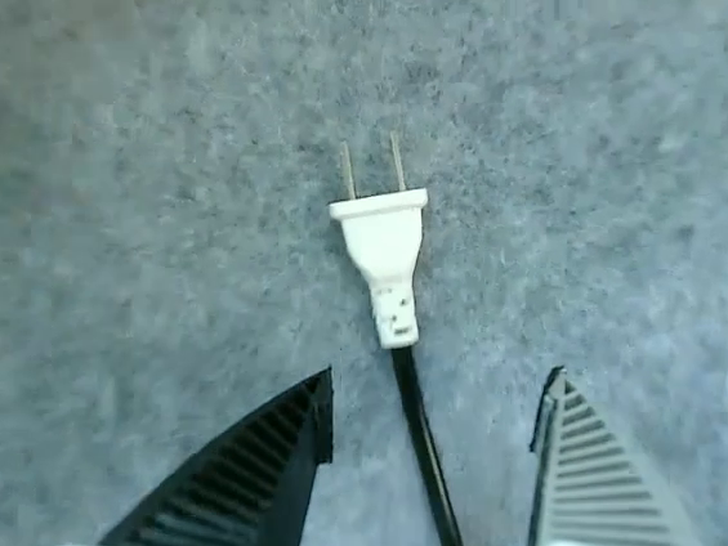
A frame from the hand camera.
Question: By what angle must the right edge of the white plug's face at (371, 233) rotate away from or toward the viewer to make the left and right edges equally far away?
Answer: Turn it away from the viewer by 8°

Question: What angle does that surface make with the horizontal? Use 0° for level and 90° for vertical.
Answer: 14°

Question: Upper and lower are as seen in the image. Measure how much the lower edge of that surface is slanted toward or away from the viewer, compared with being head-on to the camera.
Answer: Away from the viewer by 9°

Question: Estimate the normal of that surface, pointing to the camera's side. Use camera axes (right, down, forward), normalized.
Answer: [-0.15, 0.22, -0.96]

